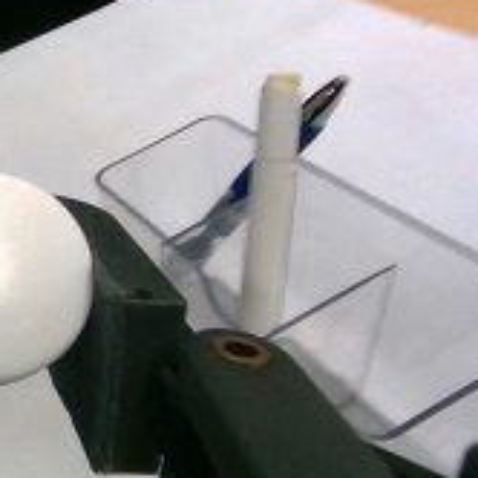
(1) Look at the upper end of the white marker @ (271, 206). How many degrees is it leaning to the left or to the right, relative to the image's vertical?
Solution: 5 degrees right
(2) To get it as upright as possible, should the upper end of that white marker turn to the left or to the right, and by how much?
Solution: turn it 1 degree left
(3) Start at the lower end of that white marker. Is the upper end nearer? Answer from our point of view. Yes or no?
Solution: yes
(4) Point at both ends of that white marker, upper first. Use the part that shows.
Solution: (283, 76) and (259, 334)
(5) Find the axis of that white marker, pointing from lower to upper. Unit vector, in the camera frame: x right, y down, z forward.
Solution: [0.07, -0.92, -0.38]
